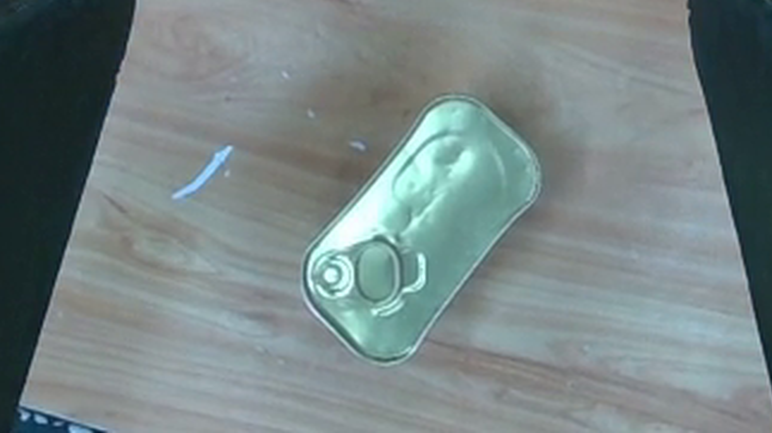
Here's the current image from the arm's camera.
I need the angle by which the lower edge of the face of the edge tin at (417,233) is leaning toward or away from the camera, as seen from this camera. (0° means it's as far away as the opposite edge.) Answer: Away by 6 degrees
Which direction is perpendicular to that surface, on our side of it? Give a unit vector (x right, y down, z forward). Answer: x=-0.15, y=0.08, z=-0.99
